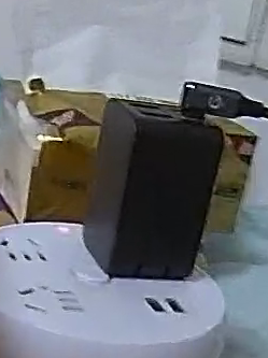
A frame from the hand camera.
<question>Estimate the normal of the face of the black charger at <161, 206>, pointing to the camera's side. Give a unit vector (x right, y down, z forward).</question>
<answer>(0.25, 0.32, -0.91)</answer>
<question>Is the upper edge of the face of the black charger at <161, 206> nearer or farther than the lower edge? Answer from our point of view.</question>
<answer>Nearer.</answer>
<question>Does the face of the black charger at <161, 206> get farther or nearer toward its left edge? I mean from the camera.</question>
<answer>Nearer.</answer>
